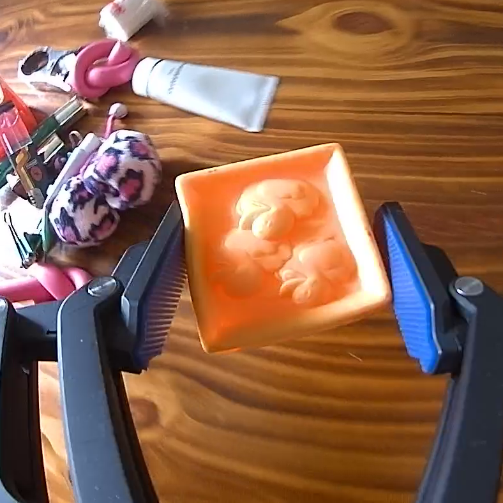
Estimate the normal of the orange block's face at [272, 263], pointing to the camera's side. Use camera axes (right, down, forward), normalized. [-0.10, -0.18, -0.98]
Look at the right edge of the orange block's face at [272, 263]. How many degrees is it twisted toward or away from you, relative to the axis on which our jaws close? toward me by 2 deg
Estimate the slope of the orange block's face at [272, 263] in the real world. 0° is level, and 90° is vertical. 9 deg
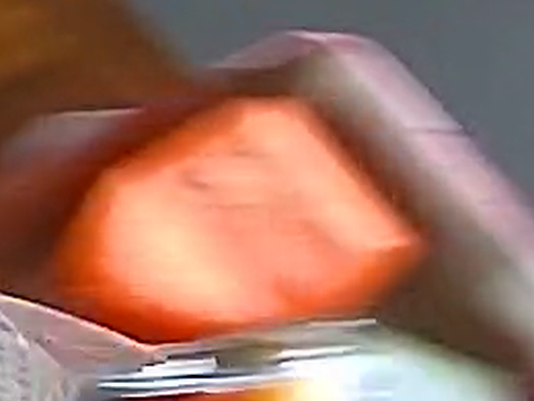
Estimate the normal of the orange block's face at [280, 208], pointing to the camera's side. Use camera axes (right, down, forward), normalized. [0.47, -0.50, -0.73]
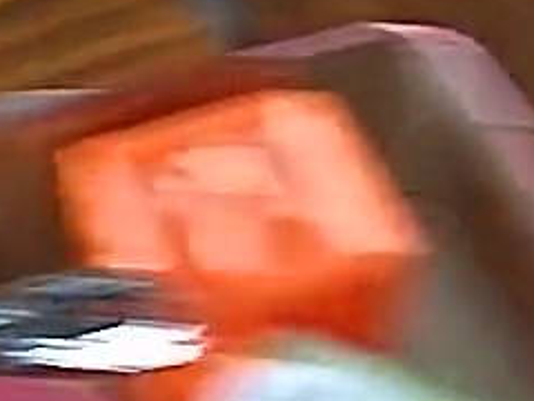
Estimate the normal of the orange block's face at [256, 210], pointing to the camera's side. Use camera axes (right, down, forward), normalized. [0.00, -0.63, -0.78]
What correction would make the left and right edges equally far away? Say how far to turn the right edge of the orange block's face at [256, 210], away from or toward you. 0 deg
